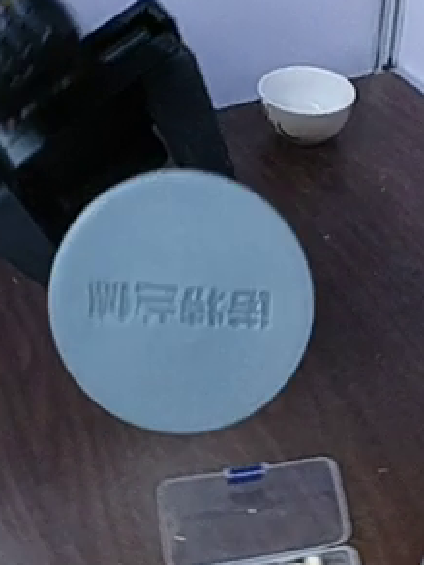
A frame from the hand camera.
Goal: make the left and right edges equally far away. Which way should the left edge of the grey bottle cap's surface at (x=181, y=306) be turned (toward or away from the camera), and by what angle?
Turn it 3° toward the camera.
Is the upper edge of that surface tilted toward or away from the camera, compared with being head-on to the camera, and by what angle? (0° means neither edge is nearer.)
8° toward the camera.
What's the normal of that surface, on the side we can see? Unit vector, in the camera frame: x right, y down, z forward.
(0.00, 0.11, -0.99)
